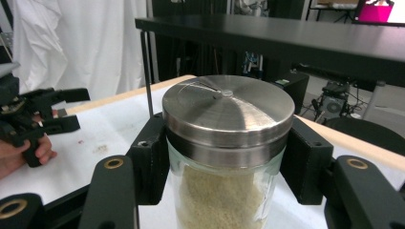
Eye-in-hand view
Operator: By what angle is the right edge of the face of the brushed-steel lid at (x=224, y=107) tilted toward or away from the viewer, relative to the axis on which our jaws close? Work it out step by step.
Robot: Normal (right, down, forward): x=0.01, y=-0.86, z=-0.50
Line between the fingertips: x=1.00, y=0.01, z=0.01
Result: 0 deg
